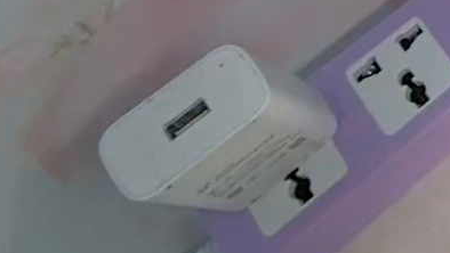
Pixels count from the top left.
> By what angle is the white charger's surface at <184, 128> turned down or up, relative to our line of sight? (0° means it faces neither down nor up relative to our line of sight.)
up by 7 deg
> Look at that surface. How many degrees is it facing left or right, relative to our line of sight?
left by 27 deg
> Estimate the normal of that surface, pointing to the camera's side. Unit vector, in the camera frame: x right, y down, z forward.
x=-0.42, y=-0.10, z=-0.90
